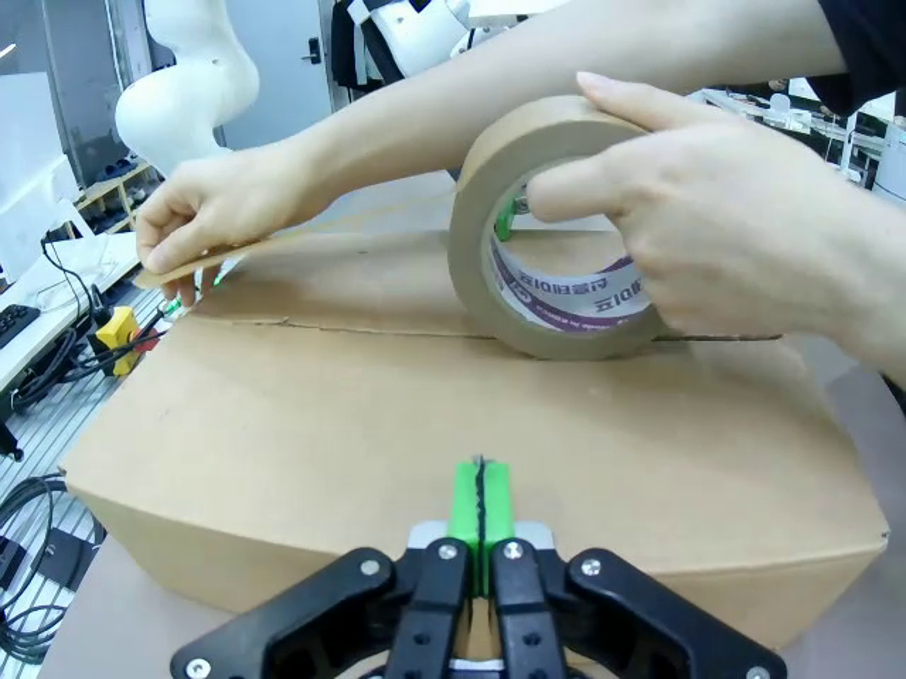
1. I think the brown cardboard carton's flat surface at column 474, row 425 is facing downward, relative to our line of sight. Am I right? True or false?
False.
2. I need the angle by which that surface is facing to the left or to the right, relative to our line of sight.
3 degrees to the left.
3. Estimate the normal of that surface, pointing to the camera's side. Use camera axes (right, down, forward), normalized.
(-0.07, -0.80, -0.59)
